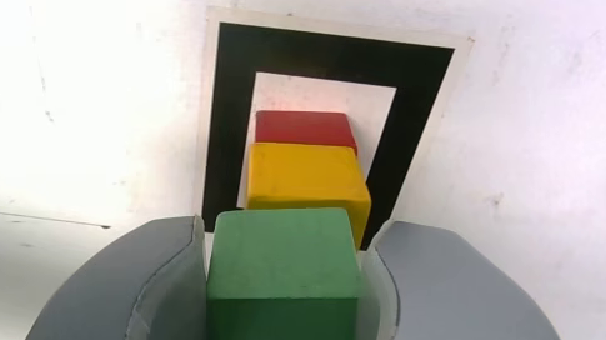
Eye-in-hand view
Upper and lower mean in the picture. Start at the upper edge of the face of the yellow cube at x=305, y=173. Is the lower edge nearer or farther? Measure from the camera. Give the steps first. Normal (right, down, forward): x=0.10, y=-0.86, z=-0.49
Result: nearer
